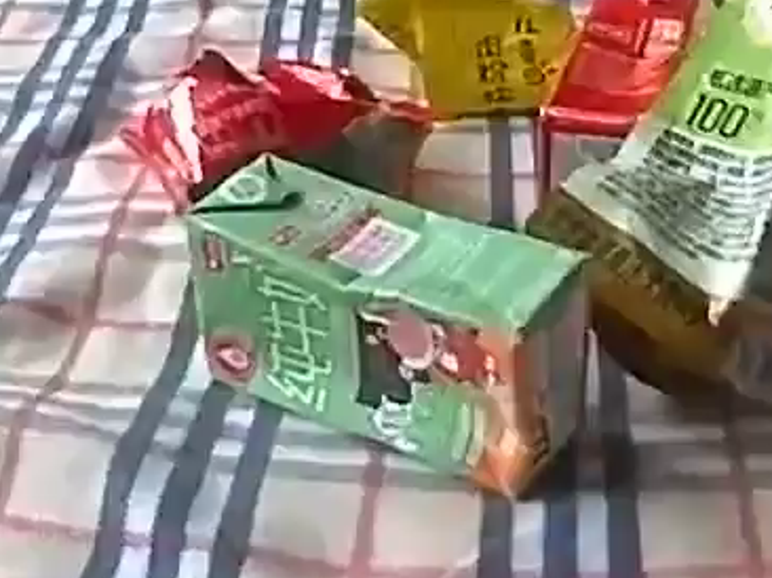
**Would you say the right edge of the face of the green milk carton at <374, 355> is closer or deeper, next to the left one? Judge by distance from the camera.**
closer

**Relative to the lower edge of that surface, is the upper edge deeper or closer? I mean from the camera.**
closer

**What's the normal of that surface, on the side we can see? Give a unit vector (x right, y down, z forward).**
x=-0.53, y=0.52, z=-0.66

